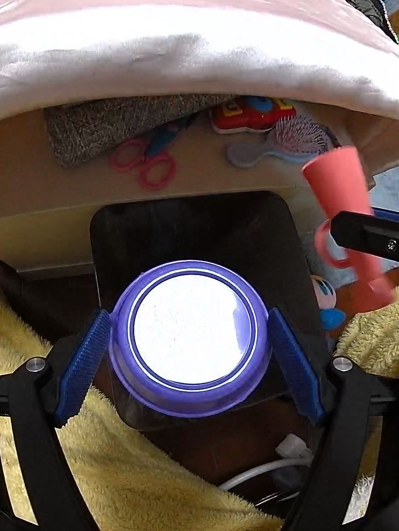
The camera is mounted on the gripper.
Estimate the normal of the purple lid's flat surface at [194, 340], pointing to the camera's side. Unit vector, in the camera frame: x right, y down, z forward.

x=0.09, y=-0.44, z=-0.89

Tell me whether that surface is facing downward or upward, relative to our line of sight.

Upward.

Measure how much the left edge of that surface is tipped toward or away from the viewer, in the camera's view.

4 degrees toward the viewer.

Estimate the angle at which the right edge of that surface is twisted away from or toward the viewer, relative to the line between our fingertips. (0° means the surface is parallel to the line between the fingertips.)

3 degrees away from the viewer.

